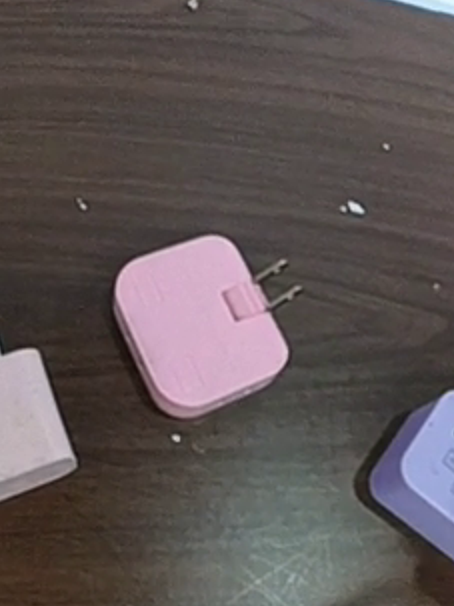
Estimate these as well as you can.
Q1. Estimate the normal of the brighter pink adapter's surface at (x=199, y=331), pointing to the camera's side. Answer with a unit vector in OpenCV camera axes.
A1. (0.21, -0.43, -0.88)

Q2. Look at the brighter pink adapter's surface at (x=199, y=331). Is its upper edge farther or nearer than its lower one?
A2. farther

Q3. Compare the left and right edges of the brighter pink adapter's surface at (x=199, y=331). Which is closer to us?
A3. left

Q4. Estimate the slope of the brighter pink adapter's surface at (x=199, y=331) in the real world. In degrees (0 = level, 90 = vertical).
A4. 1°

